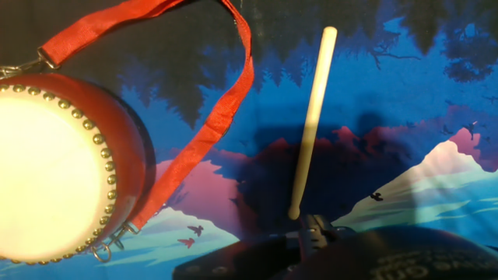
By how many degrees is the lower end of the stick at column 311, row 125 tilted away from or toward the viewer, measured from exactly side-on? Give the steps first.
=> Ends: lower column 292, row 219; upper column 331, row 26
Axis, upper to lower (right, down, forward): (-0.16, 0.97, 0.19)
Result: Away from the viewer by 7°.
